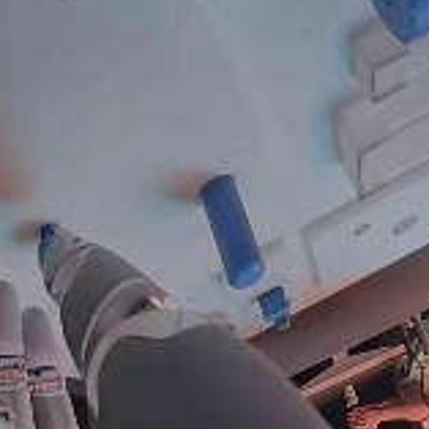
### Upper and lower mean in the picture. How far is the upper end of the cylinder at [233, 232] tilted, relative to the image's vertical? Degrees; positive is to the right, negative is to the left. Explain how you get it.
Ends: upper [213, 179]; lower [251, 286]
Result: -19

